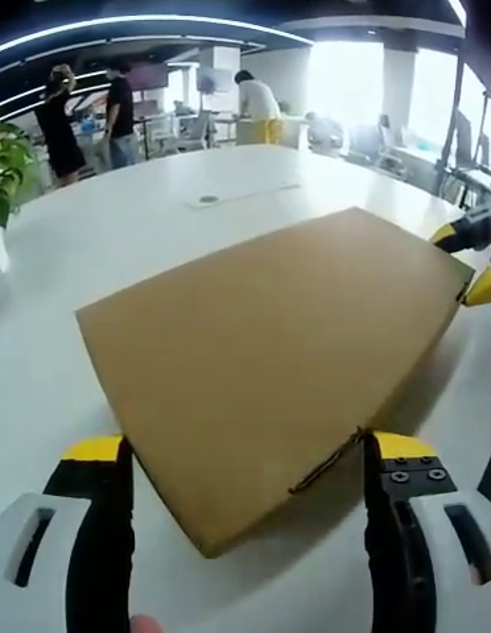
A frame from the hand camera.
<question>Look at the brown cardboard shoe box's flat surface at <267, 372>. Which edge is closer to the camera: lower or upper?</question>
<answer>lower</answer>
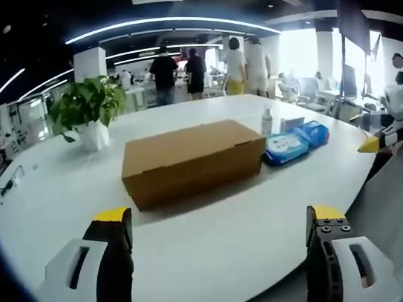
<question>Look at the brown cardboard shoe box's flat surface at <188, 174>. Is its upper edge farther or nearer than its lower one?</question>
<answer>nearer</answer>
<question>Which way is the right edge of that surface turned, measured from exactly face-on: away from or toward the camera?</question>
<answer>away</answer>
